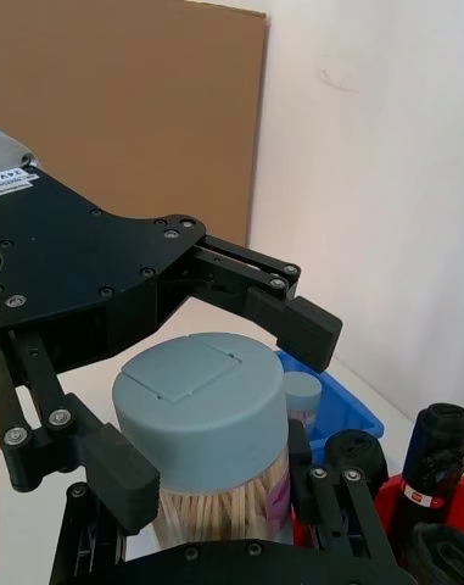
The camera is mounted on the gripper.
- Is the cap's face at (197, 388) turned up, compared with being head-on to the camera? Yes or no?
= yes
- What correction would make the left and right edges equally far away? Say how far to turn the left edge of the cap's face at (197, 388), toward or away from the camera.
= turn it 3 degrees toward the camera
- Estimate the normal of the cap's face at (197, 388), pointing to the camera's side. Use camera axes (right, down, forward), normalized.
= (0.00, -0.86, -0.51)
